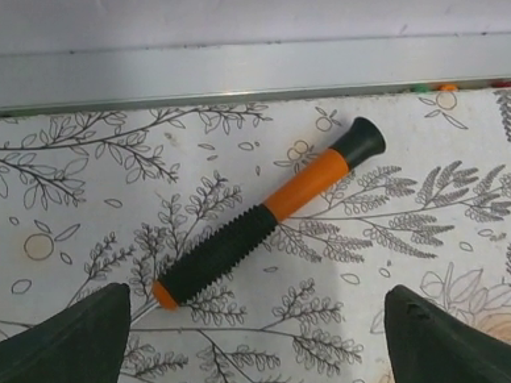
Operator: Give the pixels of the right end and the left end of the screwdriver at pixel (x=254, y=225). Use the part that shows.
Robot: (x=378, y=129) and (x=129, y=322)
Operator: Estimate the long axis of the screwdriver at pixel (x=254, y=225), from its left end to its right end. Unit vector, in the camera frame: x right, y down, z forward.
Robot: x=0.78, y=-0.59, z=0.23
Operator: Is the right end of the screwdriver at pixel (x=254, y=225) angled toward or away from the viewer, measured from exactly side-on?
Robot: Away
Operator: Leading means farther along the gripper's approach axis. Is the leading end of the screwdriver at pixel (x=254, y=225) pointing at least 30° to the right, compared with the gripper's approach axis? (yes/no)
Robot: Yes
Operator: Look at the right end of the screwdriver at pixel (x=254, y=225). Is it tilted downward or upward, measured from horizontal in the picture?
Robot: Up
